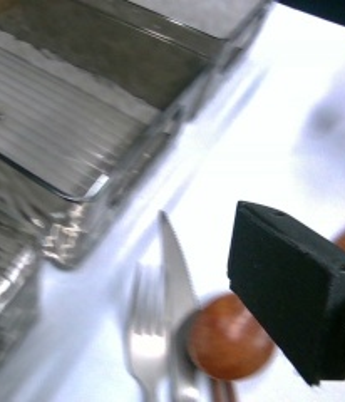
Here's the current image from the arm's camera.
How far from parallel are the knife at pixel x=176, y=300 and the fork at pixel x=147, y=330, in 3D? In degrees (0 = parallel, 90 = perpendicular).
2 degrees
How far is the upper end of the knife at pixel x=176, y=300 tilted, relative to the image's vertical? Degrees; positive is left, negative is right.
4
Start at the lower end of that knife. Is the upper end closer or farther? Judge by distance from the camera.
Farther
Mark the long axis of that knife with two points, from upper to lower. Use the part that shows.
x=170, y=211 and x=183, y=401
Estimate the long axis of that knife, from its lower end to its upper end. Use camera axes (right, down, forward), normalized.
[-0.06, -0.80, 0.60]
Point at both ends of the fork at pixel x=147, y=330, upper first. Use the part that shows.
x=148, y=267 and x=147, y=400
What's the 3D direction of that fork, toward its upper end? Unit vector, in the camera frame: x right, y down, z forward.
[-0.04, -0.79, 0.61]
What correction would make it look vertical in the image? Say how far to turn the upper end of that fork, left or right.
0 degrees
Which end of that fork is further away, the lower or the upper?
Upper
